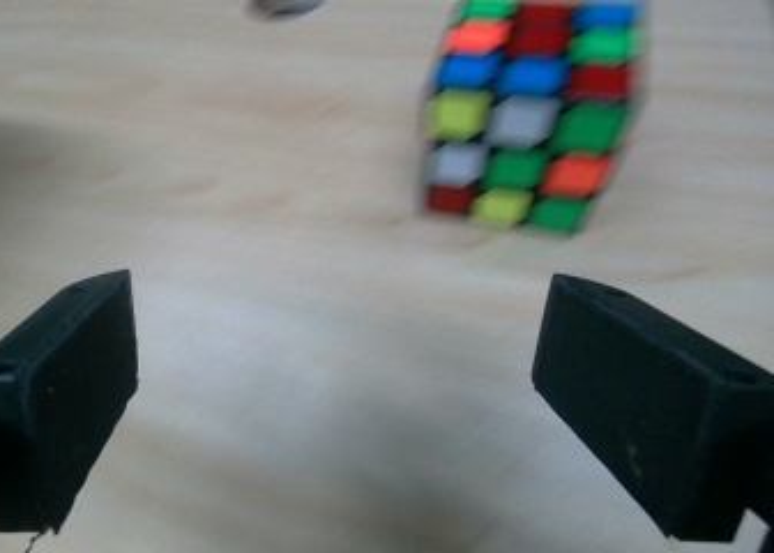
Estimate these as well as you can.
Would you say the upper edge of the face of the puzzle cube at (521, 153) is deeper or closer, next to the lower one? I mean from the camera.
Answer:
closer
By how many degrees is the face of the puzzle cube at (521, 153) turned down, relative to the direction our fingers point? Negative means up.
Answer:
32
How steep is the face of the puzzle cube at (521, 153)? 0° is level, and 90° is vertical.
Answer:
83 degrees
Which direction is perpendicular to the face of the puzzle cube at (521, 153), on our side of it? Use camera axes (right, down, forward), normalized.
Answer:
x=-0.25, y=0.70, z=-0.67
